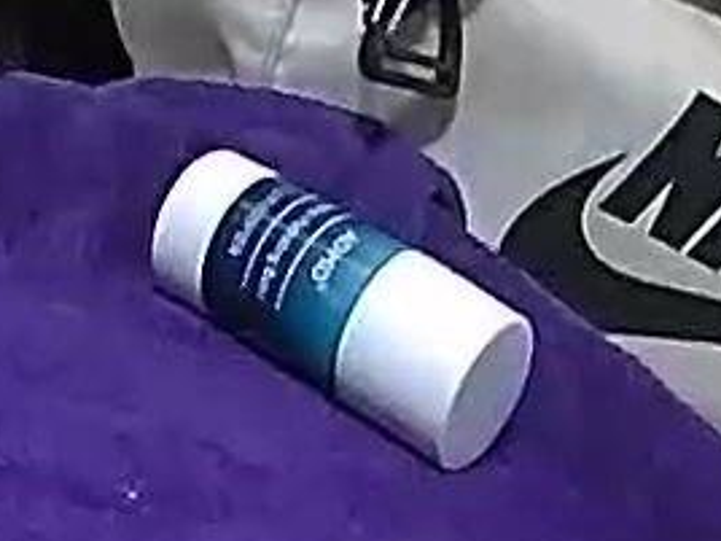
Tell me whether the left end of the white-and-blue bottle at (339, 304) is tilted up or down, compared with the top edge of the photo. Up
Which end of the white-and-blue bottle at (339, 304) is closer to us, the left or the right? The right end
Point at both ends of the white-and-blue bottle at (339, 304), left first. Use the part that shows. (163, 194) and (509, 423)
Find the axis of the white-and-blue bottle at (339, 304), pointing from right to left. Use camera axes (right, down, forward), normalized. (-0.79, -0.47, 0.39)
